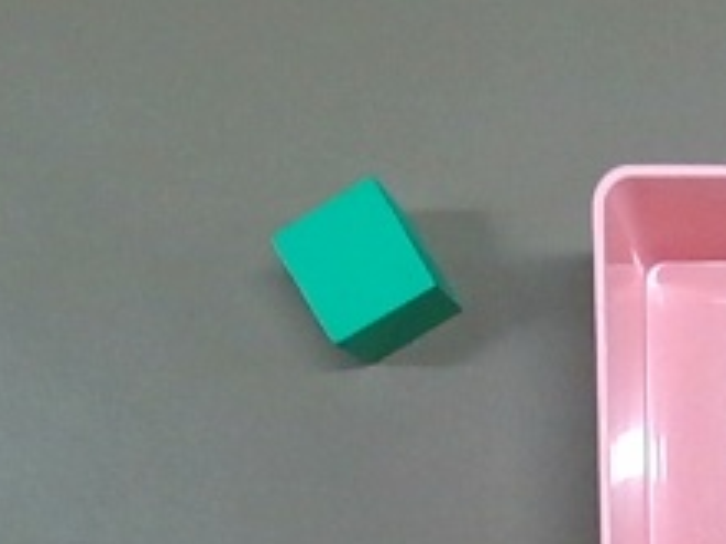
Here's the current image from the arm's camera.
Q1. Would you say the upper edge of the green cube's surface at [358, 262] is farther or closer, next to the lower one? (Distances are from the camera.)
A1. Farther.

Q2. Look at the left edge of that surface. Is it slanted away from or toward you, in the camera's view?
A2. Away from me.

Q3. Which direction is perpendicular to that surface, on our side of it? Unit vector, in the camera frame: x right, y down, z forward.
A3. [-0.28, -0.18, -0.94]

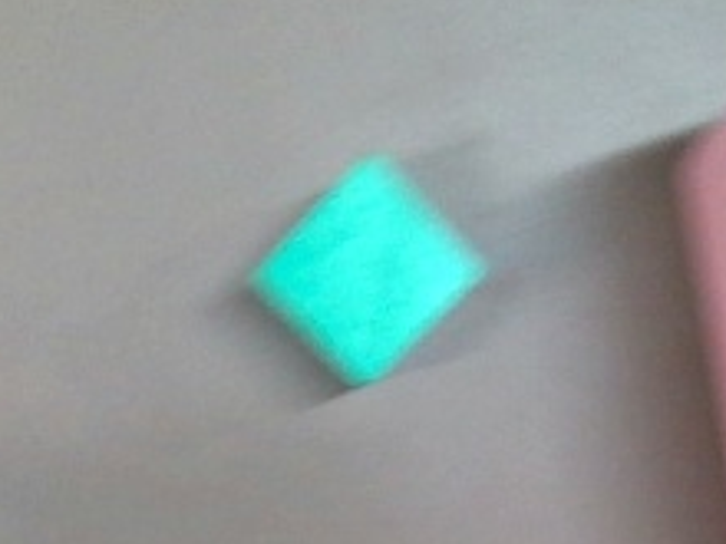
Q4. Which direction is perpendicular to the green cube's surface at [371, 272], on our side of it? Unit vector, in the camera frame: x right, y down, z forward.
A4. [0.05, -0.05, -1.00]

